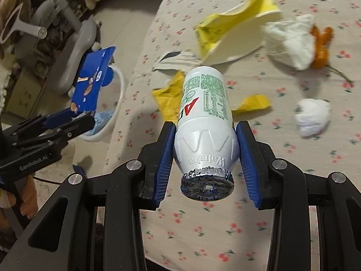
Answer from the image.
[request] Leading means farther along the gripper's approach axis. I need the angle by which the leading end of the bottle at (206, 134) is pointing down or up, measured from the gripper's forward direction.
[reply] 23° up
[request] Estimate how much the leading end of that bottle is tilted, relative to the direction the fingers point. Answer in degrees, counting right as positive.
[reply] -1
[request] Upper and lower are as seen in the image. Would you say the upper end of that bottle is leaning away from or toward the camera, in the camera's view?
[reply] Away
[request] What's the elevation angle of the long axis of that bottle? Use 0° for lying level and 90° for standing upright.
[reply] 19°
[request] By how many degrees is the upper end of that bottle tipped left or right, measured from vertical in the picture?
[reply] 1° left
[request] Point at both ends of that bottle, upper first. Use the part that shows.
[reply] (205, 66) and (207, 201)
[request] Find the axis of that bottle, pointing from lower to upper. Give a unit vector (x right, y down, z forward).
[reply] x=0.07, y=-0.82, z=0.57
